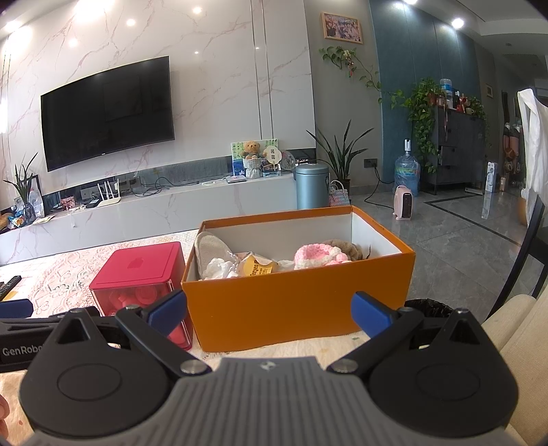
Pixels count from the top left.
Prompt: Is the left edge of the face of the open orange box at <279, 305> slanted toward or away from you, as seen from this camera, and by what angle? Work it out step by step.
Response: Normal (right, down, forward): x=0.12, y=0.34, z=-0.93
Result: toward by 10°

